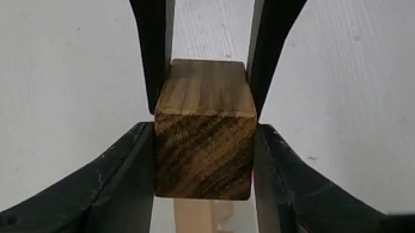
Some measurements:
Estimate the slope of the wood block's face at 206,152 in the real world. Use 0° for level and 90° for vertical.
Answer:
30°
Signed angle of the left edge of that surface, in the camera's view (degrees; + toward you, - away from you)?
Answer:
-2
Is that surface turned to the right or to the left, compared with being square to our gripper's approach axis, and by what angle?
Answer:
0°
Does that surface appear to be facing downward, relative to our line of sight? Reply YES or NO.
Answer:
YES
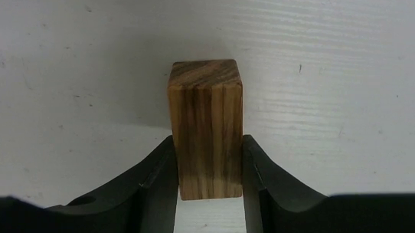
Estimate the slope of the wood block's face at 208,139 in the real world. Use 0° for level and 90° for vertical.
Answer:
1°
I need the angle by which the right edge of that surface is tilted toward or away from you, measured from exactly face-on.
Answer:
away from me by 2°
